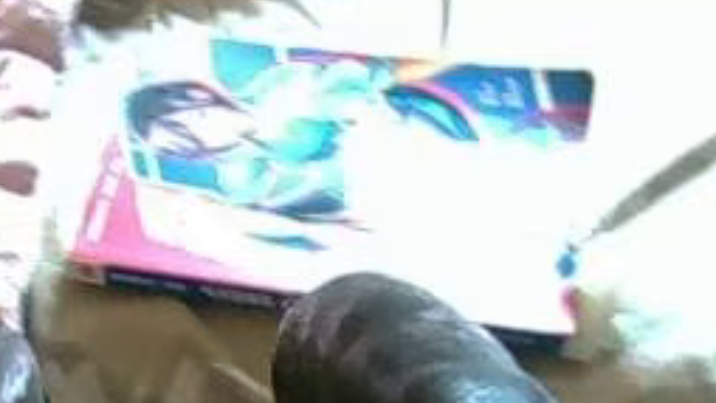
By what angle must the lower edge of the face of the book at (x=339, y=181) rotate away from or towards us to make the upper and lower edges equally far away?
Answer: Turn it 45° away from us.
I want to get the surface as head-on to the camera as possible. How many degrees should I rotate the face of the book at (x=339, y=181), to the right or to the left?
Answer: Turn it 6° left.
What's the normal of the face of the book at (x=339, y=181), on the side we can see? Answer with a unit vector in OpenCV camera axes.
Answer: (0.08, -0.70, -0.71)
